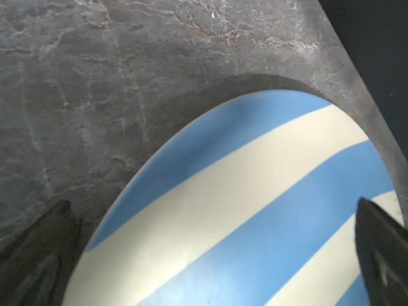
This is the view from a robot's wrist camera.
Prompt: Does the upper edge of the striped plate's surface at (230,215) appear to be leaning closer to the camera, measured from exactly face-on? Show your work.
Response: Normal (right, down, forward): [0.51, 0.14, -0.85]
Result: yes

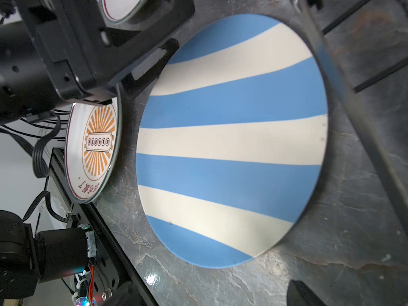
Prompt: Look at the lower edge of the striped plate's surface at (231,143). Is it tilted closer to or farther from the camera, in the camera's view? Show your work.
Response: Normal (right, down, forward): [-0.65, -0.16, -0.74]
Result: closer

